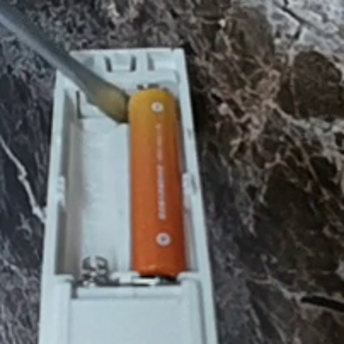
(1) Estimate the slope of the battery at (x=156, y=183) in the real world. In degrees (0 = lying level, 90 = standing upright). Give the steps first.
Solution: Ends: upper (x=154, y=89); lower (x=157, y=277)
Axis, lower to upper (right, down, forward): x=-0.03, y=-0.82, z=0.58
Up: x=-0.63, y=0.14, z=-0.77
Result: 33 deg
